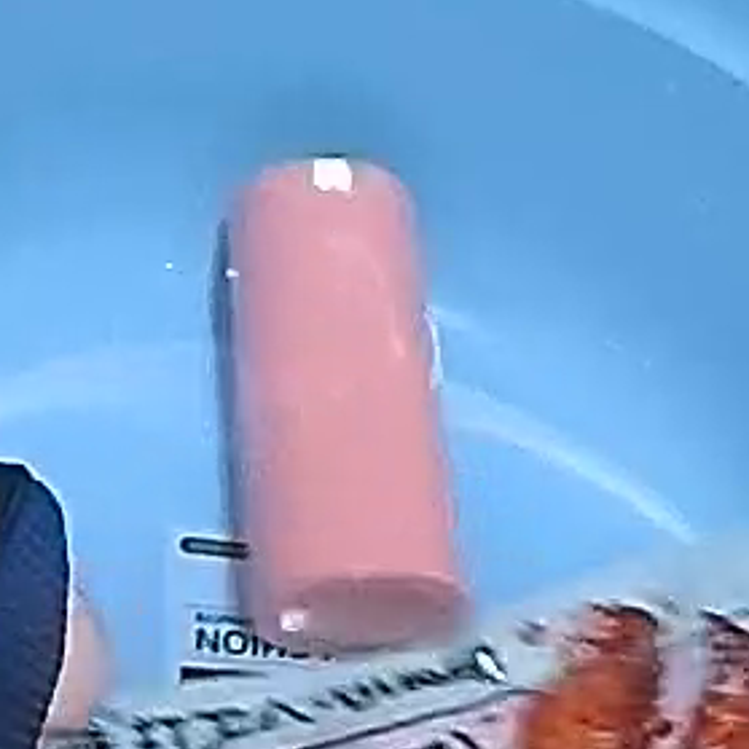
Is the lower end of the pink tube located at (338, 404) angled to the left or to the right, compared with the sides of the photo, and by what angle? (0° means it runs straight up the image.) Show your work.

Ends: lower (357, 649); upper (320, 159)
Result: right by 4°

